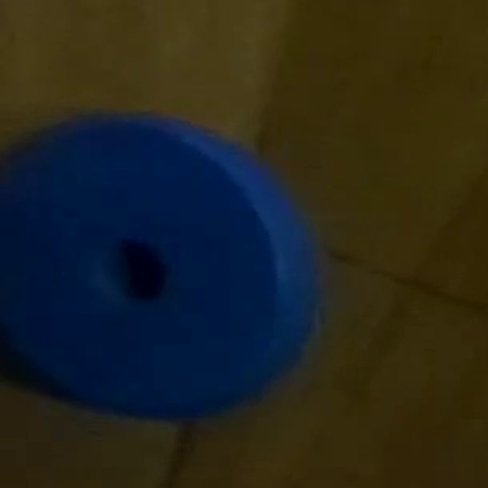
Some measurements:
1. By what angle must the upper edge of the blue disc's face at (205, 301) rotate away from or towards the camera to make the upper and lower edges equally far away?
Turn it away from the camera by 5 deg
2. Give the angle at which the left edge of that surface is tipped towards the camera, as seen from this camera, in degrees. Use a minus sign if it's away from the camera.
-29
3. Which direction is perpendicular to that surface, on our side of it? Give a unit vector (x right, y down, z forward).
x=-0.46, y=0.03, z=-0.89
